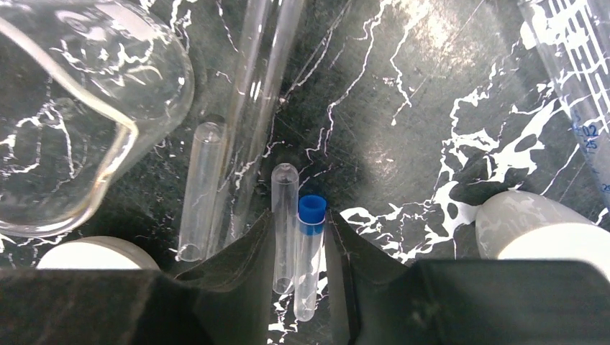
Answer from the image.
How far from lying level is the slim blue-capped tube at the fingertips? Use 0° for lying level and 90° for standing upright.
4°
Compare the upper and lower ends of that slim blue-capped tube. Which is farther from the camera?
the lower end
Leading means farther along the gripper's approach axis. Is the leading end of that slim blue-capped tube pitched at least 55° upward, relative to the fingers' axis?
yes
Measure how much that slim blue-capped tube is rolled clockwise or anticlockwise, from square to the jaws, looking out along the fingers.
3° clockwise
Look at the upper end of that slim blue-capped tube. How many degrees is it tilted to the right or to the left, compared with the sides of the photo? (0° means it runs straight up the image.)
5° to the right
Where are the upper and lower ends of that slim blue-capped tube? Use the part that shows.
<313, 195> and <303, 321>
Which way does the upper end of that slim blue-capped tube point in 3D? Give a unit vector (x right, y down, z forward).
[0.05, -0.84, -0.54]
